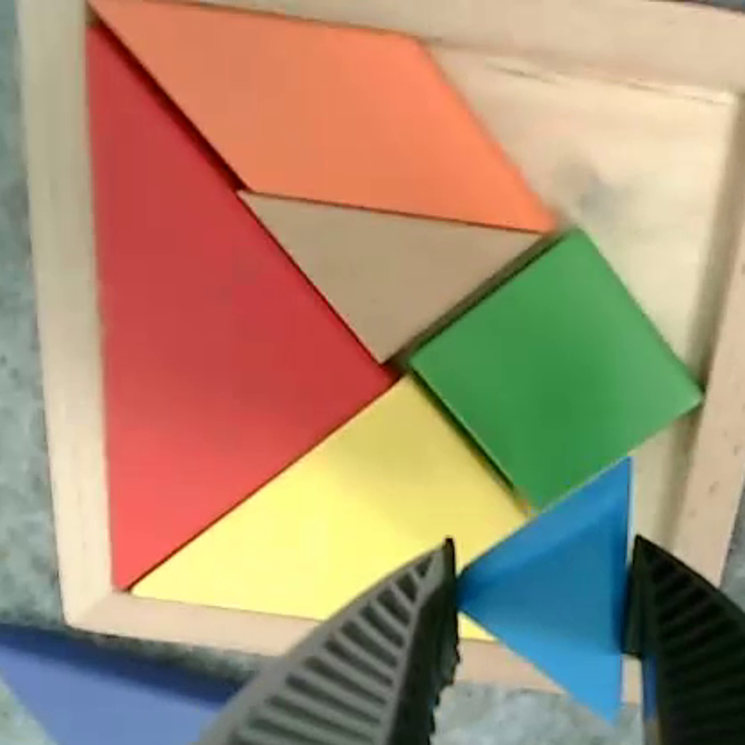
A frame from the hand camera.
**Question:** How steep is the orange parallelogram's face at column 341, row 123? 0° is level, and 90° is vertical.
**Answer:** 5 degrees

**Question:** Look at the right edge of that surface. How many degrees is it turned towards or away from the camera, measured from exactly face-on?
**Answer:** 13 degrees towards

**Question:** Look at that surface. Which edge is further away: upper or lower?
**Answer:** lower

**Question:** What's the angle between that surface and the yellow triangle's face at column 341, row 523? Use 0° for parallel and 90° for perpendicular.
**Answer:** 4 degrees

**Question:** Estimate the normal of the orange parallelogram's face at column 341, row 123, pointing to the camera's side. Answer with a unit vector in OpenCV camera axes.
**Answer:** x=-0.19, y=0.45, z=-0.87

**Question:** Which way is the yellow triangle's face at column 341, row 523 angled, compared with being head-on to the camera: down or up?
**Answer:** down

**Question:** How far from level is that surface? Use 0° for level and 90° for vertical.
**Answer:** 2 degrees

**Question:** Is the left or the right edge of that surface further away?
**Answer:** left

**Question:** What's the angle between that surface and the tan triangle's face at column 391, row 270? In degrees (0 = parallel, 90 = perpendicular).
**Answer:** 1 degree

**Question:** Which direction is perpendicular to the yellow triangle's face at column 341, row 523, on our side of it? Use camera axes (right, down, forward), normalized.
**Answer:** x=-0.18, y=0.38, z=-0.91

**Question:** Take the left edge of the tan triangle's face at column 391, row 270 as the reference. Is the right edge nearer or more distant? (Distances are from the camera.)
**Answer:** nearer

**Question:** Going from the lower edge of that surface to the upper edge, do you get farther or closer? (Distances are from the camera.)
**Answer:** closer

